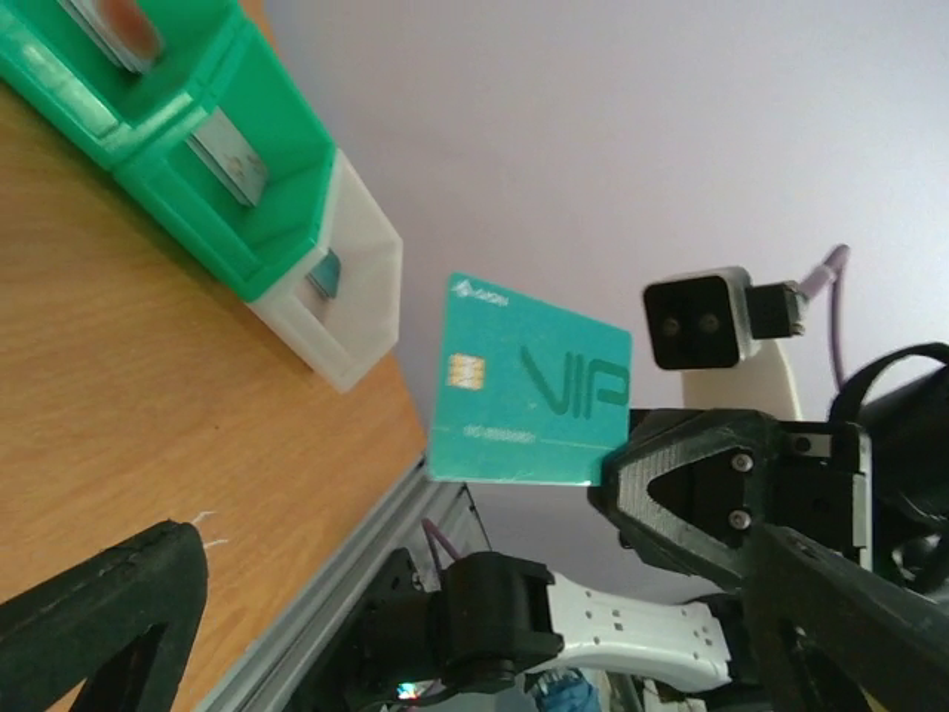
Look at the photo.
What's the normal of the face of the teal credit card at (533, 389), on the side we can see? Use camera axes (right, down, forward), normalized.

[0.65, -0.06, -0.76]

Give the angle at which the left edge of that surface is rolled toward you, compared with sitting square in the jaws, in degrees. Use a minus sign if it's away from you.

41

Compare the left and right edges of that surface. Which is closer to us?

the left edge

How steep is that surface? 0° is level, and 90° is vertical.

34°

